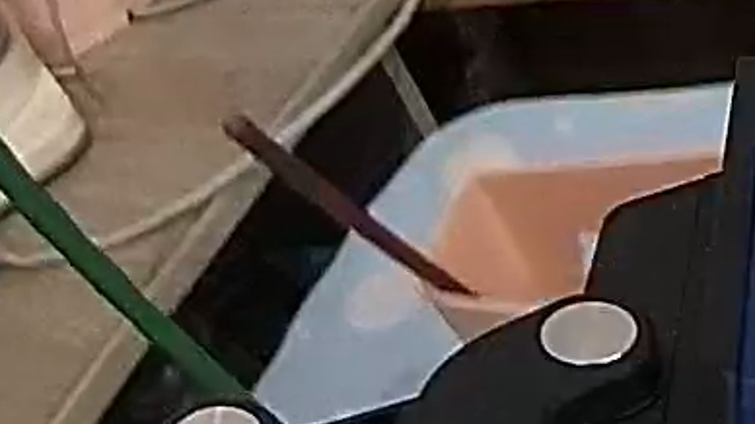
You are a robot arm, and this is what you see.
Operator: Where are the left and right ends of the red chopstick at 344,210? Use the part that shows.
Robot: 226,119 and 467,297
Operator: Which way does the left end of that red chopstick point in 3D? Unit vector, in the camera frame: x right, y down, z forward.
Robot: [-0.67, -0.49, -0.56]
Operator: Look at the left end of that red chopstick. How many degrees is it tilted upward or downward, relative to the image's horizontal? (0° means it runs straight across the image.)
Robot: up by 36 degrees
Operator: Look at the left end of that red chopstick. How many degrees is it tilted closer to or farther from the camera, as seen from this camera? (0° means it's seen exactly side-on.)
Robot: closer by 33 degrees
